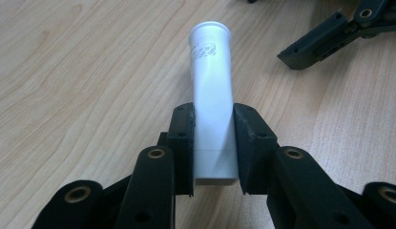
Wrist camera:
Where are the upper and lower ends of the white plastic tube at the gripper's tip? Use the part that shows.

(209,21) and (217,184)

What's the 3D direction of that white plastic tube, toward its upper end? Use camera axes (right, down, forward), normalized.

[-0.02, -0.95, 0.32]

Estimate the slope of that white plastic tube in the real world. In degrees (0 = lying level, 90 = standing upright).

9 degrees

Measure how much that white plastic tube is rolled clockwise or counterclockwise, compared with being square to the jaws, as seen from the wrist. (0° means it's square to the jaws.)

Counterclockwise by 1 degree

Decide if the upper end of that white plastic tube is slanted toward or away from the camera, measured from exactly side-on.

Away

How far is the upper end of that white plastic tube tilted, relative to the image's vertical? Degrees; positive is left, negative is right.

3

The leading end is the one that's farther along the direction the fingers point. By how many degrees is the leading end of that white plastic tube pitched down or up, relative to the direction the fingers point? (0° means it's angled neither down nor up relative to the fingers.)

Up by 54 degrees

